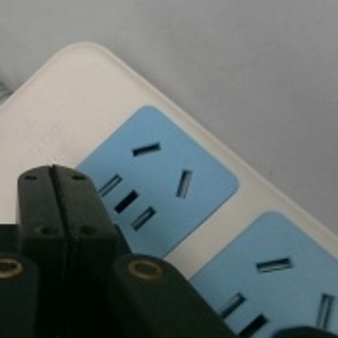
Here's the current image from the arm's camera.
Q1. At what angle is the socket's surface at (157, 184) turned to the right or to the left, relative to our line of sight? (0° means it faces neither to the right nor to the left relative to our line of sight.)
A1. 1 deg to the right.

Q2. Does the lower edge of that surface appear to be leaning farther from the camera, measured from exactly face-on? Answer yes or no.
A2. No.

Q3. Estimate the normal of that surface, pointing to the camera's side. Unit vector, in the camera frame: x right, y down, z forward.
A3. x=0.04, y=-0.25, z=-0.97

